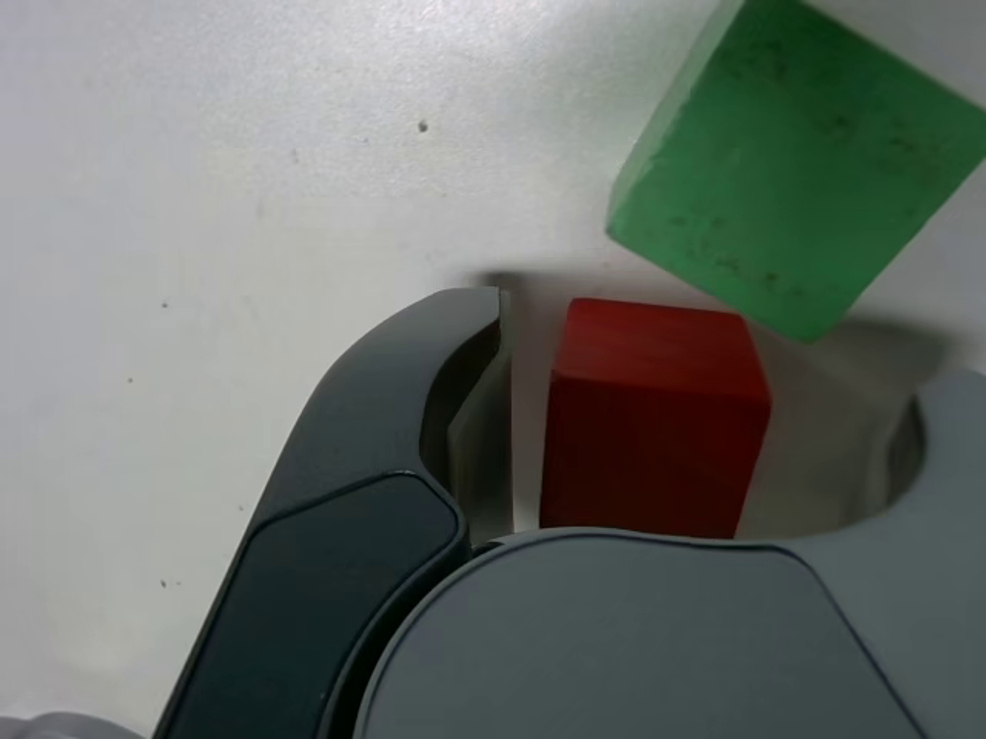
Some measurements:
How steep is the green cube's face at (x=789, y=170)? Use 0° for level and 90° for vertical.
2 degrees
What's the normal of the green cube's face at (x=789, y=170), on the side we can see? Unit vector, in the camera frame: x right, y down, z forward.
[-0.21, 0.45, -0.87]
